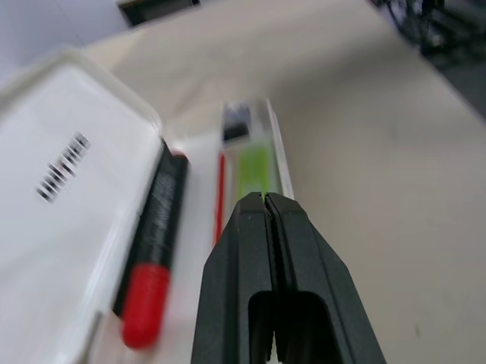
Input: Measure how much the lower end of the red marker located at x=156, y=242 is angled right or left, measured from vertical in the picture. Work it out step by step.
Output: Ends: lower x=136, y=348; upper x=174, y=150
Result: left by 11°
